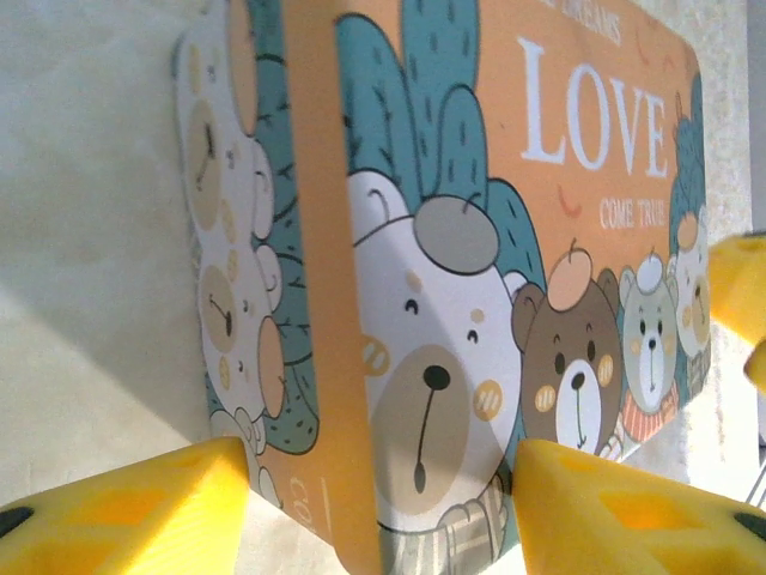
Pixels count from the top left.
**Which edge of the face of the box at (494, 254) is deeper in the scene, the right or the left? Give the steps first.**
Normal (right, down, forward): x=0.66, y=0.02, z=-0.75
Result: the right edge

